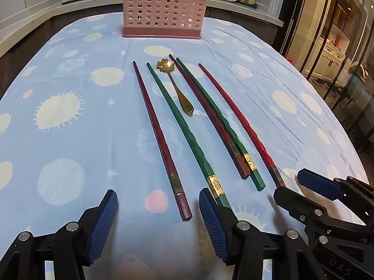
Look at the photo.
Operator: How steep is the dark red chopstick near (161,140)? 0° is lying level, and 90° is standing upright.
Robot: 0 deg
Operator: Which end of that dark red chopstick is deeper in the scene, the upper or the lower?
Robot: upper
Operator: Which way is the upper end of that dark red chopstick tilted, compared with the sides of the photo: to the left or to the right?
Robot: left
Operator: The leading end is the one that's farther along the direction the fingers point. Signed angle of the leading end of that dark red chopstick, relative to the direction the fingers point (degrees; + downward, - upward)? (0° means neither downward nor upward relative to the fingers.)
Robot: -39
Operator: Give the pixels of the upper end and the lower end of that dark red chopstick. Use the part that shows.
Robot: (133,61) and (188,220)
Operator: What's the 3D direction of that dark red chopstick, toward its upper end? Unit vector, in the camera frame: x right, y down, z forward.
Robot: x=-0.35, y=-0.77, z=0.53
